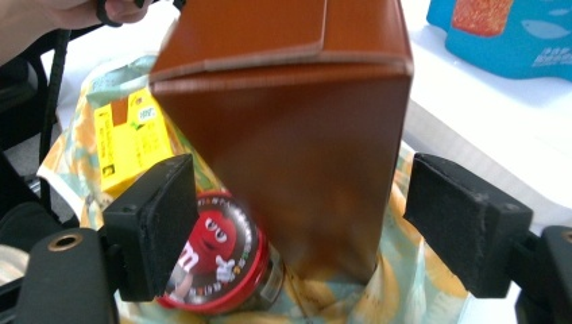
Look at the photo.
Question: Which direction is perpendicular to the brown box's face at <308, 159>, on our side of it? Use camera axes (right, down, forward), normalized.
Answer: [-0.11, 0.82, -0.56]

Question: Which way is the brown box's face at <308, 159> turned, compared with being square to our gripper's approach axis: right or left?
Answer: left

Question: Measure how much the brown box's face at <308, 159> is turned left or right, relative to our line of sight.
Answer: left by 7 degrees

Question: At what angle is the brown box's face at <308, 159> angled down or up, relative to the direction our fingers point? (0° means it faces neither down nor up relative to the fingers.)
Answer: down by 38 degrees

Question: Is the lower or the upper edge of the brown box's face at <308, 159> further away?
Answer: lower

